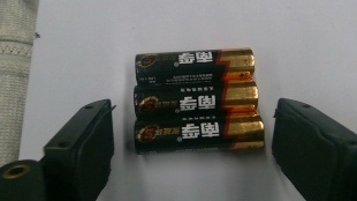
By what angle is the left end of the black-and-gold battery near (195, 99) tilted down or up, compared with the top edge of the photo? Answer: Down by 3°
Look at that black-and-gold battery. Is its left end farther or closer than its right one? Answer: Closer
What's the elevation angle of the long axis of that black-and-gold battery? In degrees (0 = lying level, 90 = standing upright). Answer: 3°
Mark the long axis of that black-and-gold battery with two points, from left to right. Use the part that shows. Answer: (134, 102) and (257, 96)
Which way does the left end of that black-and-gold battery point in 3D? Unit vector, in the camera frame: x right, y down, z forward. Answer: (-1.00, 0.05, -0.08)
